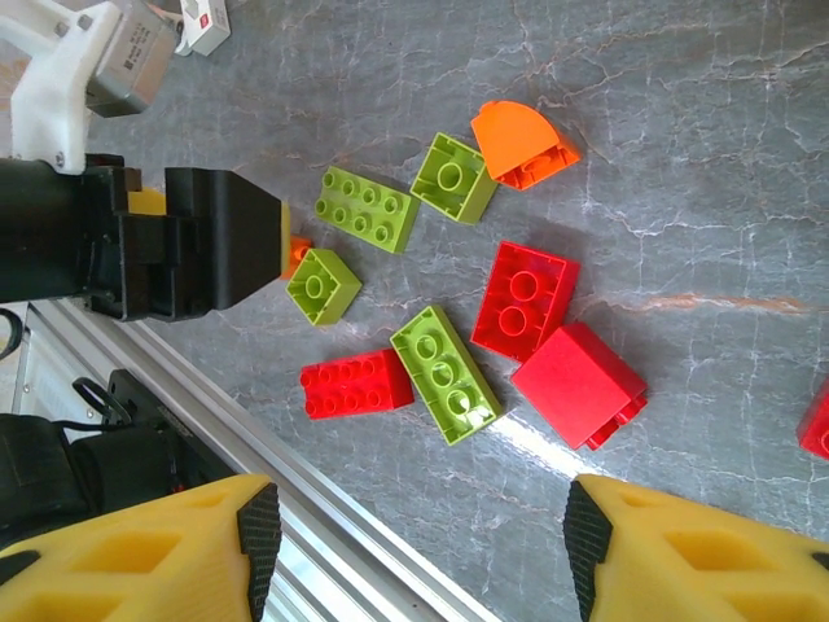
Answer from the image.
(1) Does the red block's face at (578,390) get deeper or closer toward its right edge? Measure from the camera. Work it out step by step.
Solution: Normal (right, down, forward): (-0.57, 0.03, -0.82)
Result: Closer.
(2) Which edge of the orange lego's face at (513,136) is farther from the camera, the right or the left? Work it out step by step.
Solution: Normal (right, down, forward): (-0.57, 0.05, -0.82)
Result: The left edge.
